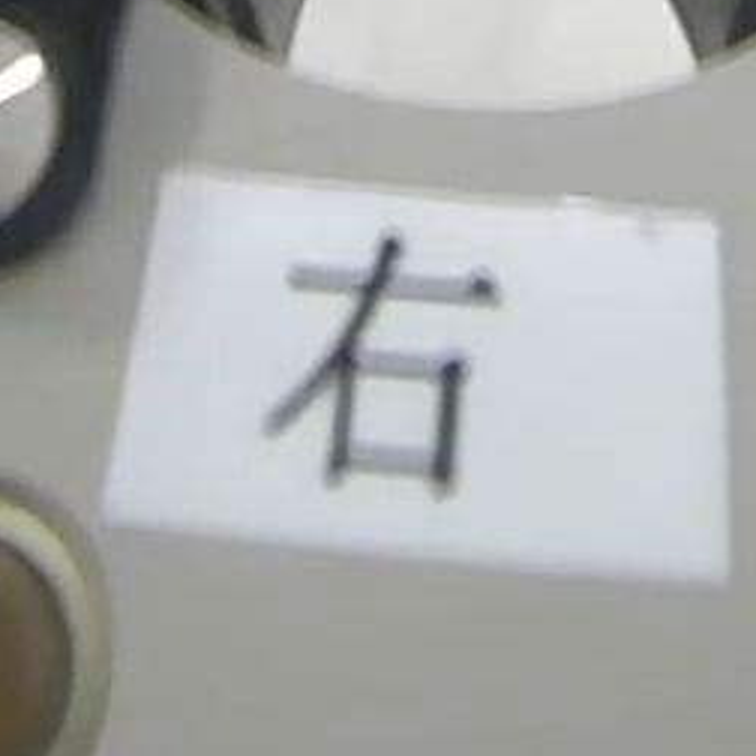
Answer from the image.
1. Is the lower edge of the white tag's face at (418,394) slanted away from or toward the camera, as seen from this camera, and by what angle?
15° toward the camera
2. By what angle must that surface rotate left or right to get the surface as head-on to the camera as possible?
0°
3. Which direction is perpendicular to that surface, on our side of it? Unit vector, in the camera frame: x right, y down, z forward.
(-0.01, -0.27, -0.96)
